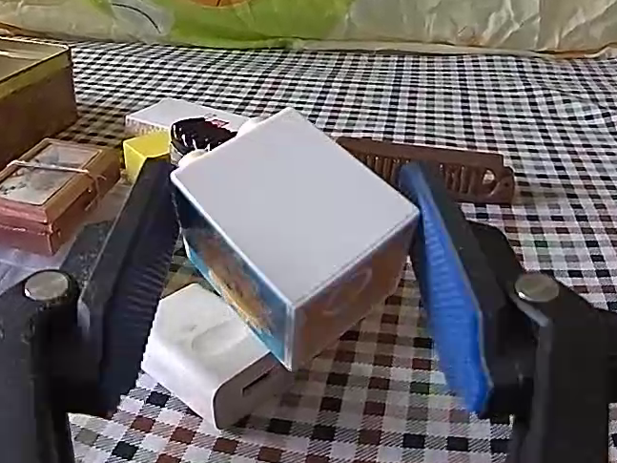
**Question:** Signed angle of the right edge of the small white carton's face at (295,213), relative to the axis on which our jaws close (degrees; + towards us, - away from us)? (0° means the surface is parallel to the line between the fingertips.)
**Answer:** -1

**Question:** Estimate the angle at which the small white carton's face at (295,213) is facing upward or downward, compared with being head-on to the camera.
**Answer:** 32 degrees up

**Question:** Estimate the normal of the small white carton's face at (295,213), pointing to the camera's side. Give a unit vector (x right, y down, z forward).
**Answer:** x=0.05, y=-0.50, z=-0.87

